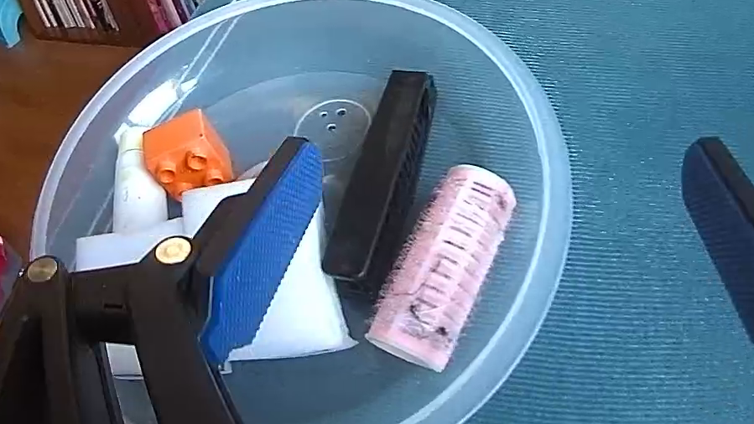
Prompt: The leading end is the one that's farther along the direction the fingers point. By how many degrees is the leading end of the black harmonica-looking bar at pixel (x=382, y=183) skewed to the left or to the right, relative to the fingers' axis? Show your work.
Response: Ends: upper (x=417, y=69); lower (x=350, y=297)
Axis, lower to upper (right, down, forward): x=0.25, y=-0.84, z=0.48
Fingers: x=0.20, y=-0.62, z=0.76
Result: Right by 6°

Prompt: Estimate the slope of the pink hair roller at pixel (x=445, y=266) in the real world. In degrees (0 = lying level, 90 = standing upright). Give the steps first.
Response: Ends: upper (x=487, y=170); lower (x=402, y=360)
Axis, lower to upper (right, down, forward): x=0.45, y=-0.81, z=0.37
Up: x=-0.23, y=-0.50, z=-0.84
Result: 1°

